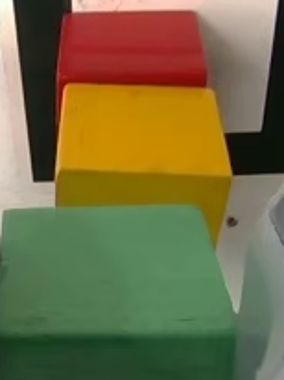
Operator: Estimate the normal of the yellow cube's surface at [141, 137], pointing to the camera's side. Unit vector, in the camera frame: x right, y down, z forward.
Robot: [0.09, -0.79, -0.60]
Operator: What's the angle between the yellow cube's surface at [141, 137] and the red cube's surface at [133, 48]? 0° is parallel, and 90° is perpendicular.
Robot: 2 degrees.
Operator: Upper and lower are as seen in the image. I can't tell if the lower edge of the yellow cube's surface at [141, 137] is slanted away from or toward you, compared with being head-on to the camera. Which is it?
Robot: Toward.
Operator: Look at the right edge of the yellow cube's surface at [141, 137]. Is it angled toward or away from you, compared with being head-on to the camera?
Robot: Away.
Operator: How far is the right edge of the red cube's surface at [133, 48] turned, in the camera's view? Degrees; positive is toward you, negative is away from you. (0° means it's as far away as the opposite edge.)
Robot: -4
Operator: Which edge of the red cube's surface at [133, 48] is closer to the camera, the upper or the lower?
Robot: Lower.
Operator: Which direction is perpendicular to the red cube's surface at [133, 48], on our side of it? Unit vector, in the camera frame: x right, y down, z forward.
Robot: [0.06, -0.79, -0.61]
